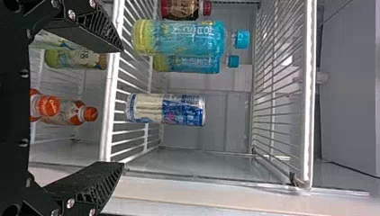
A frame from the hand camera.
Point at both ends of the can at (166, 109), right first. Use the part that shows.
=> (205, 110) and (125, 107)
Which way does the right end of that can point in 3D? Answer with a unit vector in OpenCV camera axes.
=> [1.00, 0.04, -0.08]
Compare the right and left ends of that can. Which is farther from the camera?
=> Left
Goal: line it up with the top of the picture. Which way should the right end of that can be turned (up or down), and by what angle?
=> Turn it up by 2°
